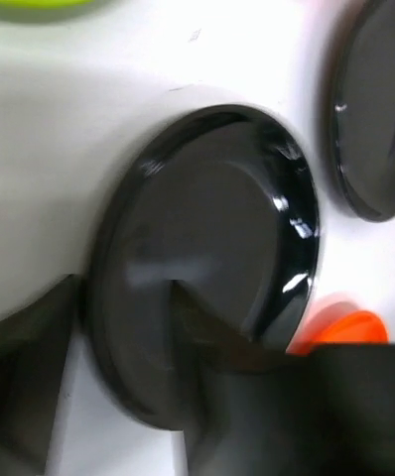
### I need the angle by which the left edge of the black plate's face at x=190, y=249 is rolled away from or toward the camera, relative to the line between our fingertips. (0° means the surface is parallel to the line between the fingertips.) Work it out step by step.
Normal (right, down, forward): (0.68, 0.20, -0.70)
Line between the fingertips: (0.99, 0.01, 0.15)
Result: toward by 35°

